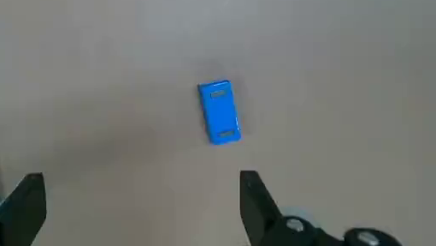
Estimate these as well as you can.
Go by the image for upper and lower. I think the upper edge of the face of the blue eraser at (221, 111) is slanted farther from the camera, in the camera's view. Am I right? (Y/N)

N

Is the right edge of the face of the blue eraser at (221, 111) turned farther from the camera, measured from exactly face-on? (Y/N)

Y

